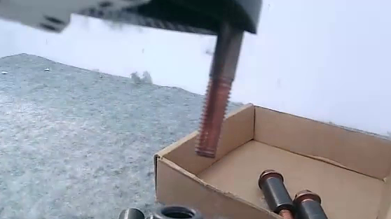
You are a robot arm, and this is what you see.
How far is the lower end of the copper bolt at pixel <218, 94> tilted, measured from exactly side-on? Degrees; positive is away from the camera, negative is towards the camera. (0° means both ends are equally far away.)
-5
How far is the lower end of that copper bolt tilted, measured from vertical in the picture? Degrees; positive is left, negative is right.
12
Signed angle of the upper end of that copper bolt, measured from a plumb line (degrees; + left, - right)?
-9
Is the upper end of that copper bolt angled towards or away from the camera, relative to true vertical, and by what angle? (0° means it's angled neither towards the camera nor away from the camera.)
away by 23°
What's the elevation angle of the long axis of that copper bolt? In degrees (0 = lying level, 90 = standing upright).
66°
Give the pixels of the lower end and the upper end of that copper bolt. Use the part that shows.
<204, 156> and <233, 24>
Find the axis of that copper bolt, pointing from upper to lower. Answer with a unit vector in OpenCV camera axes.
x=-0.21, y=0.98, z=-0.02
